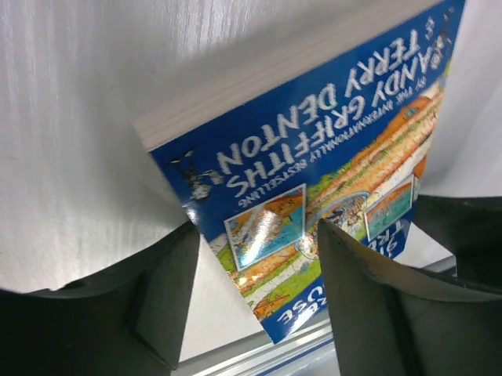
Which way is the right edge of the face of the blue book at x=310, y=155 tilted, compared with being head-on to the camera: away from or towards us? Away.
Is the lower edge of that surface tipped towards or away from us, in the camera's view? Away.
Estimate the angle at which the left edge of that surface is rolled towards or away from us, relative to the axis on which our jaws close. 27° towards.
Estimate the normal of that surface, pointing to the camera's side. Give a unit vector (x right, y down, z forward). x=0.44, y=0.57, z=-0.70
